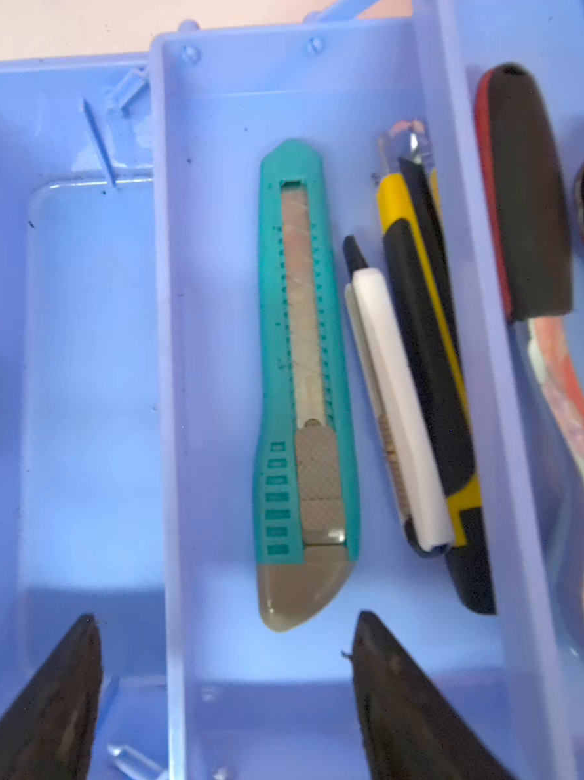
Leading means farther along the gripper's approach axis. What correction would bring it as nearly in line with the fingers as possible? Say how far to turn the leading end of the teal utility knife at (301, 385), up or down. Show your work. Ends: upper (292, 140); lower (310, 633)
Axis, lower to upper (right, down, forward): x=-0.03, y=-0.98, z=0.22
Fingers: x=-0.16, y=-0.46, z=0.88
Result: turn it 50° down
